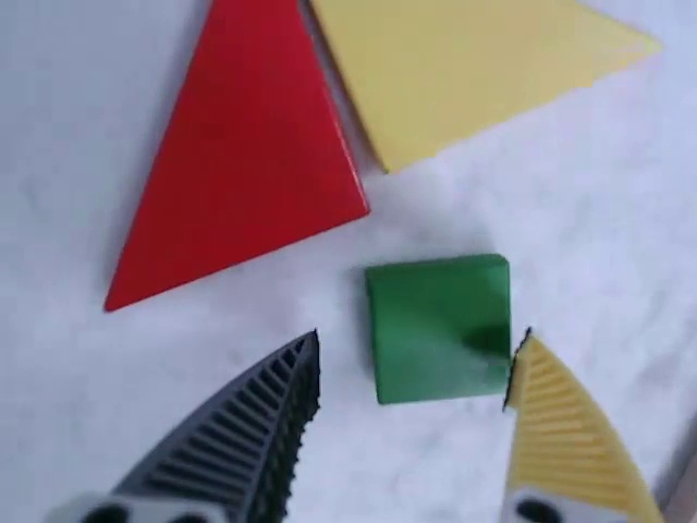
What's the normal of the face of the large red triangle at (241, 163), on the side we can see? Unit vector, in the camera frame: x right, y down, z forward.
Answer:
[0.03, 0.23, -0.97]
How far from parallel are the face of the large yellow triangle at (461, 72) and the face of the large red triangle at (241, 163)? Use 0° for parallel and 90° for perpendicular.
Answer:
2 deg.
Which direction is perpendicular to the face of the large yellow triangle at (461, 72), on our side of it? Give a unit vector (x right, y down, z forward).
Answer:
[0.07, 0.22, -0.97]
